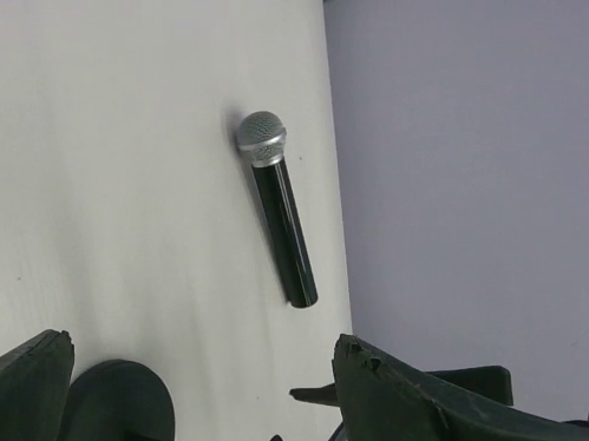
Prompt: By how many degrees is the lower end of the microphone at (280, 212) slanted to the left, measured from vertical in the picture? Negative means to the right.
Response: -15

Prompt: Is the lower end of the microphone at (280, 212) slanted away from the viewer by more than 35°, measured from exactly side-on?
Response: No

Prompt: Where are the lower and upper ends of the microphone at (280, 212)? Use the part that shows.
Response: (305, 307) and (254, 112)

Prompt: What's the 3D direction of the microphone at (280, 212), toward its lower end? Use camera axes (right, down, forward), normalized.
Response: x=0.22, y=0.86, z=0.46

